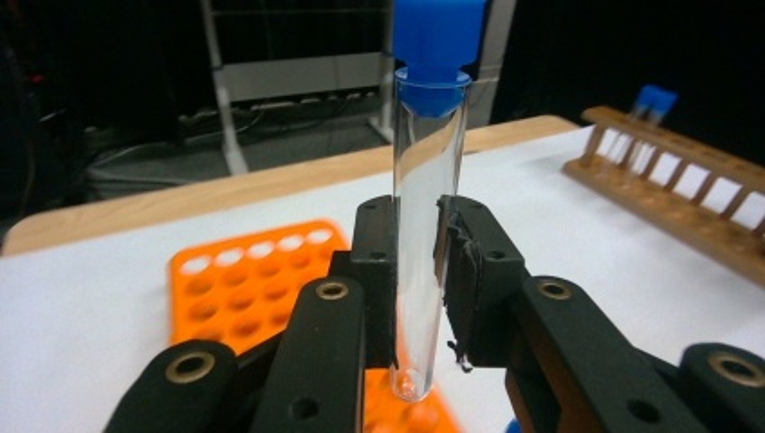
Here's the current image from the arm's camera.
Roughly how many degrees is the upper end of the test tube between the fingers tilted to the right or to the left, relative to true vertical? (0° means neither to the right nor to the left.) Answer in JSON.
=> {"direction": "left", "degrees": 4}
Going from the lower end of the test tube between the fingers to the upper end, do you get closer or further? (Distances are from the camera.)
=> Closer.
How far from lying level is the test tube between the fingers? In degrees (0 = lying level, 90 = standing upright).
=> 85°.
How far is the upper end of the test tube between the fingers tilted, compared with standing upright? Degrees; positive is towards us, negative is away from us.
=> -3
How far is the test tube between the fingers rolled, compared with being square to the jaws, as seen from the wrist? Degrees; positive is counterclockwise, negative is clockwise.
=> 0
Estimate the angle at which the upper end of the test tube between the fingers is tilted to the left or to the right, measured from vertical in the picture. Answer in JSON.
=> {"direction": "right", "degrees": 4}
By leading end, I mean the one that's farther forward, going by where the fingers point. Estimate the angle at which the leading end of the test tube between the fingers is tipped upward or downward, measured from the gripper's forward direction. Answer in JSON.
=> {"direction": "down", "degrees": 75}
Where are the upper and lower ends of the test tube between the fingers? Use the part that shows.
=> 432,70 and 411,401
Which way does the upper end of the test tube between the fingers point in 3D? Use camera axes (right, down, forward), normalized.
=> x=0.00, y=-0.84, z=-0.54
